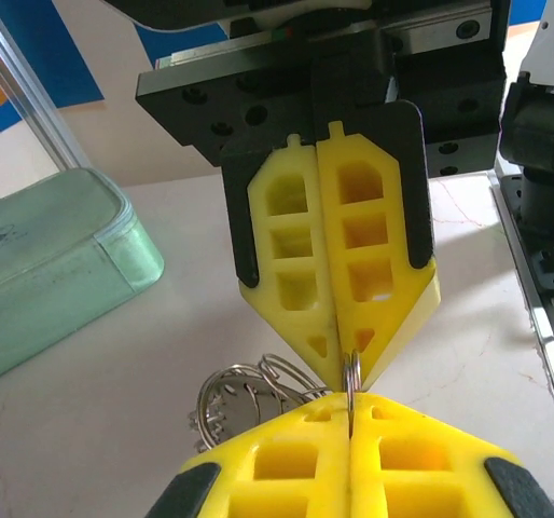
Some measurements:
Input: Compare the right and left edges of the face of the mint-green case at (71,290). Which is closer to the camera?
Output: Left
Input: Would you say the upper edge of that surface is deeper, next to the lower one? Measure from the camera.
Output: No
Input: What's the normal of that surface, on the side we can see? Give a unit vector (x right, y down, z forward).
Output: x=0.52, y=0.34, z=-0.78
